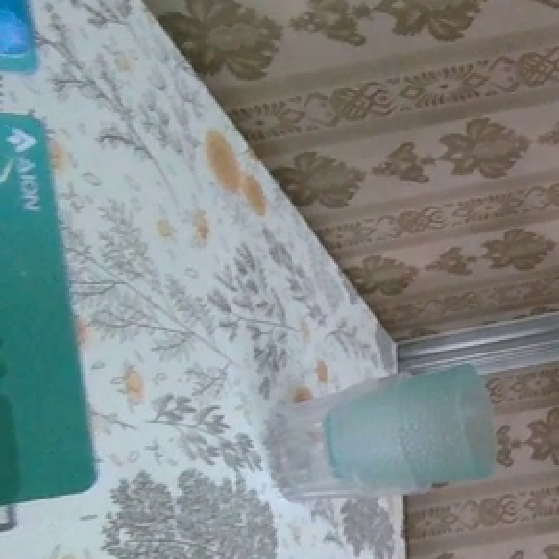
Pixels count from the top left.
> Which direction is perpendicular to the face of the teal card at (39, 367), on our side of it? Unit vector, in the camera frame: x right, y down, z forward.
(0.20, -0.25, -0.95)
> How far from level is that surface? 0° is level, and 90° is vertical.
54 deg.
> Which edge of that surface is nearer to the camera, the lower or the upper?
Lower.
